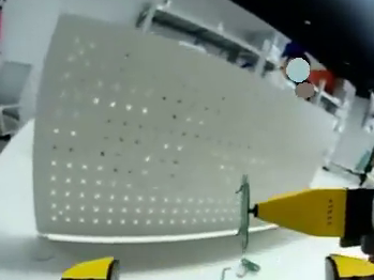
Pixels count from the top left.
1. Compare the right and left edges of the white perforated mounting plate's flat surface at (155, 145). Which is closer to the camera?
Left.
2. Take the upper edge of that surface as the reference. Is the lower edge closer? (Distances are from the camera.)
No.
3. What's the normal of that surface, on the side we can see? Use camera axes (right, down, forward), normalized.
x=0.41, y=0.31, z=-0.86
